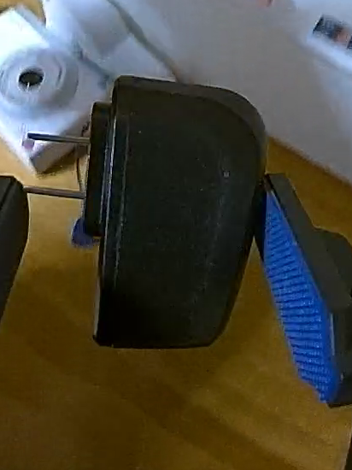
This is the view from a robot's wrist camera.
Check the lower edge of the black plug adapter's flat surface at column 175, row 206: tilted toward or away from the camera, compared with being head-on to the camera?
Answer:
away from the camera
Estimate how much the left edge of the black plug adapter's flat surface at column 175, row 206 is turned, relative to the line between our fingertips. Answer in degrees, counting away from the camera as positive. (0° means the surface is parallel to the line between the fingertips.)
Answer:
-6
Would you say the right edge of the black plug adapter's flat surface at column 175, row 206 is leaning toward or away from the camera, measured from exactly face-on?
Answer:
away from the camera
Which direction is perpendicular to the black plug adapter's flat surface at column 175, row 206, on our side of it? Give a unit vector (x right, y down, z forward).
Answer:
[0.18, 0.44, -0.88]
